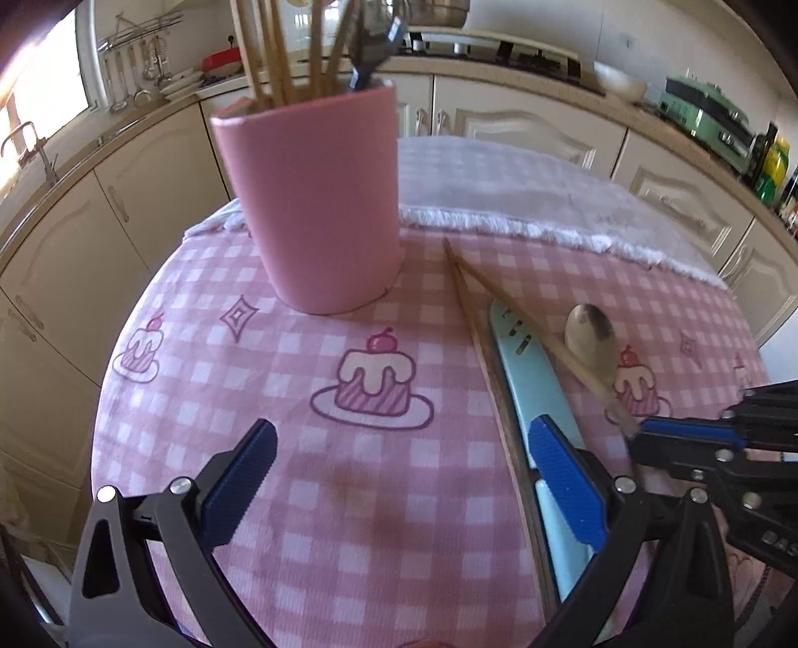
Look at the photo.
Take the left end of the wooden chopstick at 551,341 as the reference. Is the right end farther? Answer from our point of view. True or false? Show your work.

Ends: right 637,434; left 455,255
Axis, left to right (right, down, forward): (0.48, 0.63, -0.61)
Result: false

